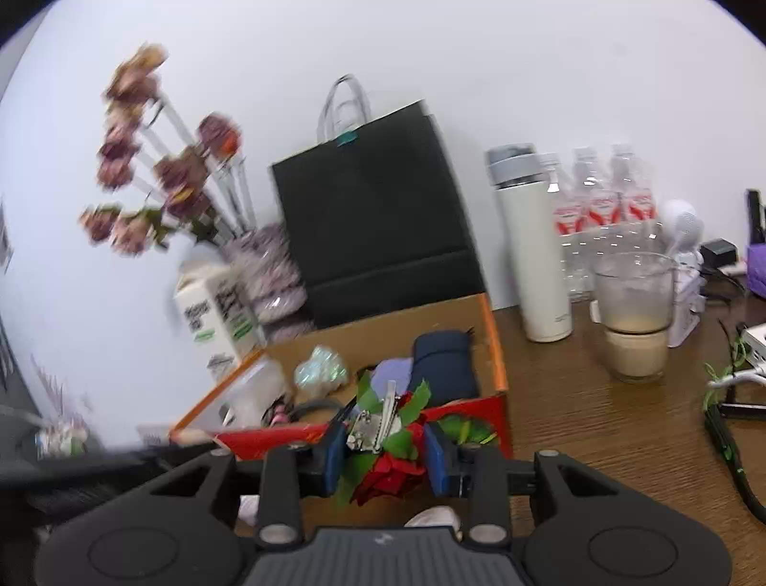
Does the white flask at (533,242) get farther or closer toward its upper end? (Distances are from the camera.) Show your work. Ends: upper (508,145); lower (548,341)
Axis, lower to upper (right, down, forward): x=-0.29, y=-0.93, z=-0.21
Result: Closer.
